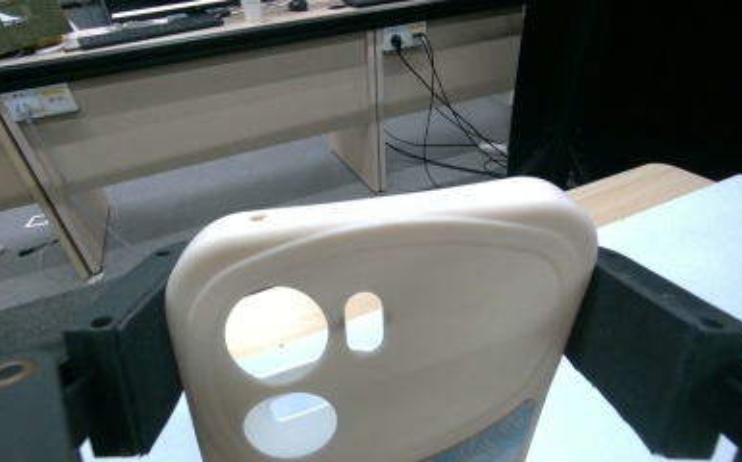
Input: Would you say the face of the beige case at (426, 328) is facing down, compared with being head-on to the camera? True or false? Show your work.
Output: Normal (right, down, forward): x=0.19, y=0.38, z=-0.91
Result: true
